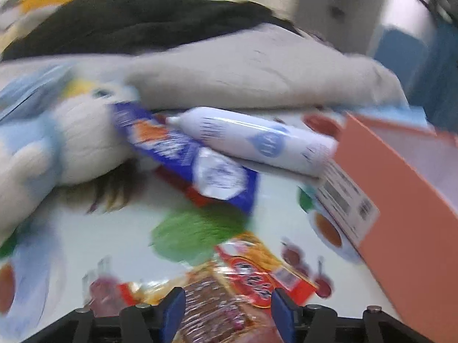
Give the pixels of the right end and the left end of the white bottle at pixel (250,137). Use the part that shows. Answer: (331,163) and (167,117)
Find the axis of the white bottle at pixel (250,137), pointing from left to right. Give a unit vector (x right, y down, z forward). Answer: x=0.96, y=0.27, z=-0.04
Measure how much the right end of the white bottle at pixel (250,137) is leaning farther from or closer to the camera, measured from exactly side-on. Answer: 0°.
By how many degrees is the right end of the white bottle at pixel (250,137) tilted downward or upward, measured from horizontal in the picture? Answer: Down by 16°.
